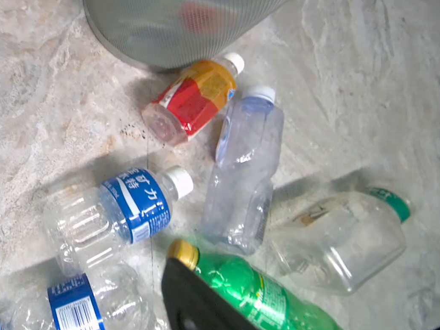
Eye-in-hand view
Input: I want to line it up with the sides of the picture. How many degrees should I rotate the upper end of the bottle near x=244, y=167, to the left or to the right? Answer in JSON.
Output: {"turn": "left", "degrees": 9}
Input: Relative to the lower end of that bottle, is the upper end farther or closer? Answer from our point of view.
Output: Farther.
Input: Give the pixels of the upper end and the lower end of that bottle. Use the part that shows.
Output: x=257, y=85 and x=231, y=251
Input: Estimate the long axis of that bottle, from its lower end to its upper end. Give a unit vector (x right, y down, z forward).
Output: x=0.20, y=-0.93, z=0.32
